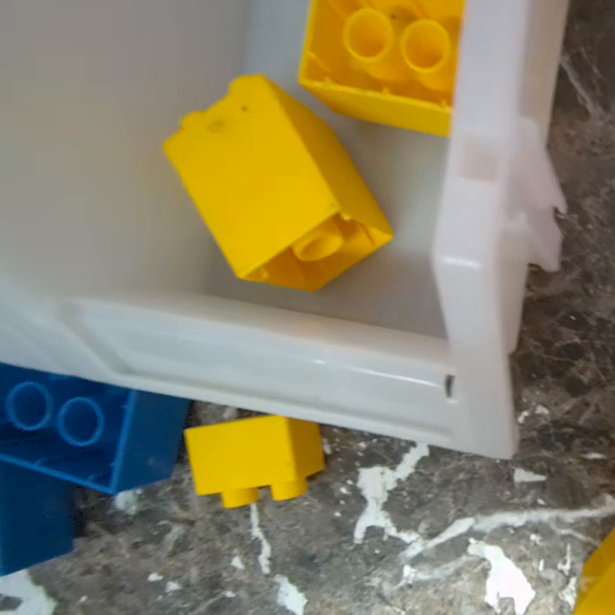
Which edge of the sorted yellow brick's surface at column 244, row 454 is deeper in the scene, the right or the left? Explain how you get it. Normal (right, down, forward): [-0.54, -0.01, -0.84]
Result: Left
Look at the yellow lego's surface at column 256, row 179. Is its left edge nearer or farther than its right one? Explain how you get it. Normal (right, down, forward): [-0.53, -0.06, -0.85]
Result: Farther
